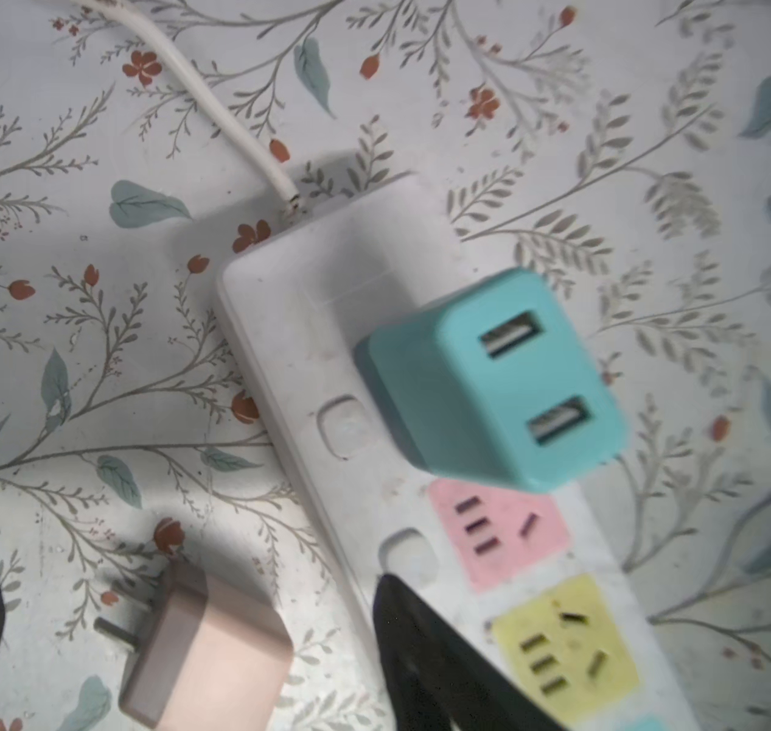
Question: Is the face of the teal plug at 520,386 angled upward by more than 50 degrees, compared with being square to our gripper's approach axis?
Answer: no

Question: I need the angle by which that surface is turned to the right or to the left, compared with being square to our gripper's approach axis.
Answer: 3 degrees to the left

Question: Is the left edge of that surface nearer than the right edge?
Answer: yes

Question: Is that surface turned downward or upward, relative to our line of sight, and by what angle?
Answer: 4 degrees upward

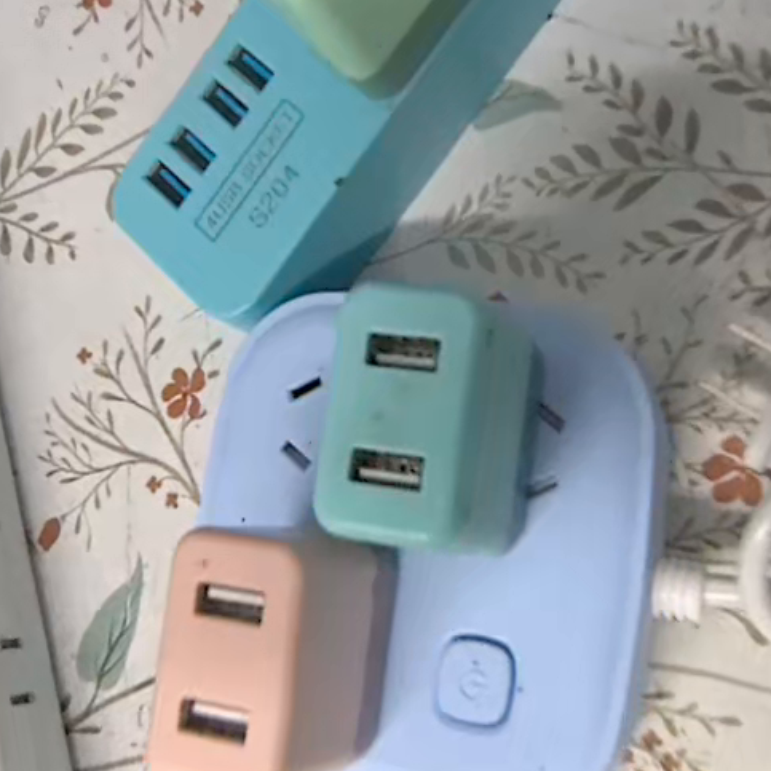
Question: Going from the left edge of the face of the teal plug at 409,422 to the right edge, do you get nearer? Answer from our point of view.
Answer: yes

